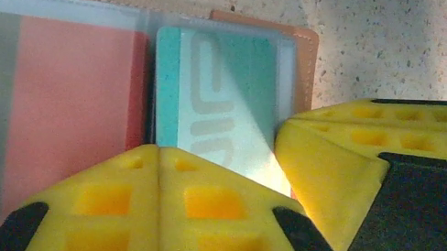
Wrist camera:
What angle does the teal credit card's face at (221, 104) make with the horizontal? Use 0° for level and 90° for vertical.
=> 4 degrees
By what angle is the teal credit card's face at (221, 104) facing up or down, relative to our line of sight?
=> 12 degrees down
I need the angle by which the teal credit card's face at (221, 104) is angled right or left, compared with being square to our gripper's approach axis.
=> 38 degrees right
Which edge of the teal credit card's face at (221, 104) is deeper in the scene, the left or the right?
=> right
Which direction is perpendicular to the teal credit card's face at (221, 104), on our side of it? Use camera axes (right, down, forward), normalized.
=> (0.69, 0.19, -0.69)
